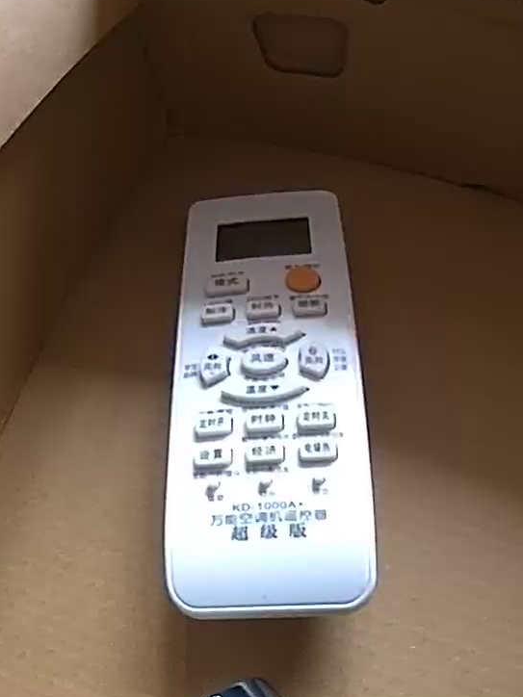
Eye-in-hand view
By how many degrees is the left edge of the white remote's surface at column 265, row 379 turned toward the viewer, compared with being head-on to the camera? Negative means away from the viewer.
-9
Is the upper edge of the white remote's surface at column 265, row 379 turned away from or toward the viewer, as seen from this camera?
away from the viewer
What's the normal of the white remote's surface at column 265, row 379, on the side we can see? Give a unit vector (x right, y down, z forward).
x=-0.13, y=-0.61, z=-0.78
